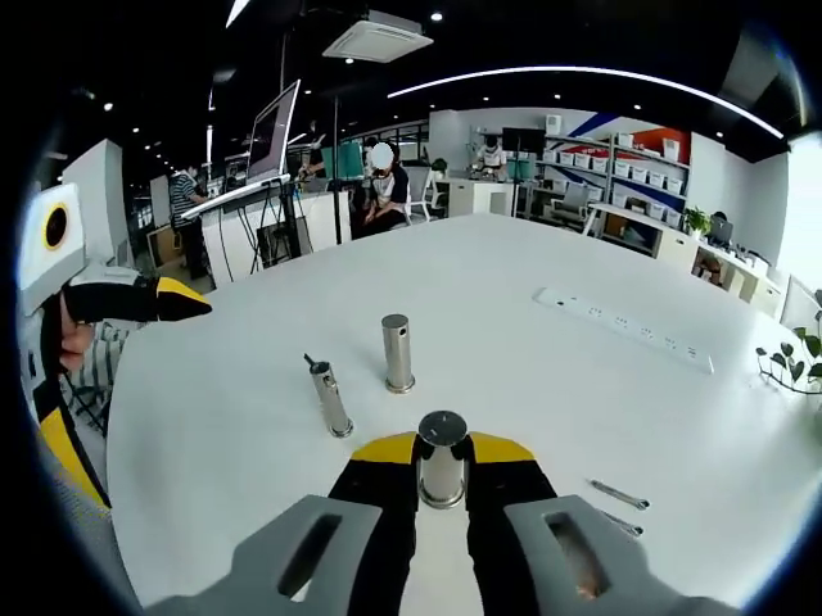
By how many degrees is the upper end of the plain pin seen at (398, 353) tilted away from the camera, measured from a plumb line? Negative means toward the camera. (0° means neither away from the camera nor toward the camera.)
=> 1
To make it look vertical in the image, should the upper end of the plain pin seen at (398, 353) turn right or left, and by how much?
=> Turn it 5 degrees right.
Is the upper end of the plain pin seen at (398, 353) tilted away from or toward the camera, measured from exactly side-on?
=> Toward the camera.
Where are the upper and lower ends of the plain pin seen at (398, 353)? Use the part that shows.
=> (395, 313) and (401, 393)
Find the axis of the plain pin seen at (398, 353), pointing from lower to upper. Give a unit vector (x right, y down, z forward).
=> (-0.03, -0.88, -0.48)
